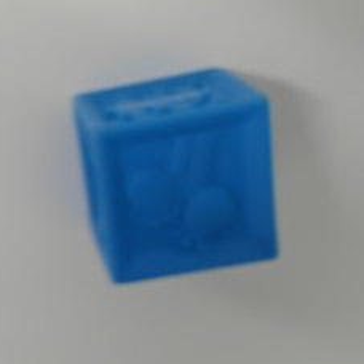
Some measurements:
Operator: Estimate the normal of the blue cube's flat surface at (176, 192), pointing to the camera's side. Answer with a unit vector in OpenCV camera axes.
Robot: (0.25, 0.25, -0.94)
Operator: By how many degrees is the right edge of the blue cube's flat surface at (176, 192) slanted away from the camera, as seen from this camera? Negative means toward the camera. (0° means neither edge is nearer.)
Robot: 15
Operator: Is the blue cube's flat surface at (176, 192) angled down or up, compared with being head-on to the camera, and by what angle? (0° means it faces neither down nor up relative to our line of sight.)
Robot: 16° down
